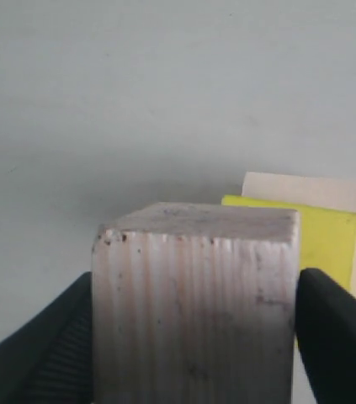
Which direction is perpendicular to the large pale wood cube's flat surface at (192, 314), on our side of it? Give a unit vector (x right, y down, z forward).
x=-0.26, y=0.15, z=-0.95

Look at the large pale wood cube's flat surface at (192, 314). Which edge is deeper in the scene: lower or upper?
lower

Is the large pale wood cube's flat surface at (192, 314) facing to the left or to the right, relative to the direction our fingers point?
left

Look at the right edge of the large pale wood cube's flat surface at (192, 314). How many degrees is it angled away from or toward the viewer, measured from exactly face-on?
14° toward

